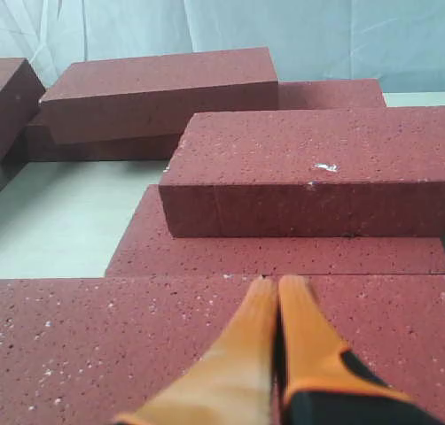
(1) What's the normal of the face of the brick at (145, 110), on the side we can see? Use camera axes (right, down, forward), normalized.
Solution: x=0.00, y=0.59, z=-0.80
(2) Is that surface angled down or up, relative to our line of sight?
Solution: down
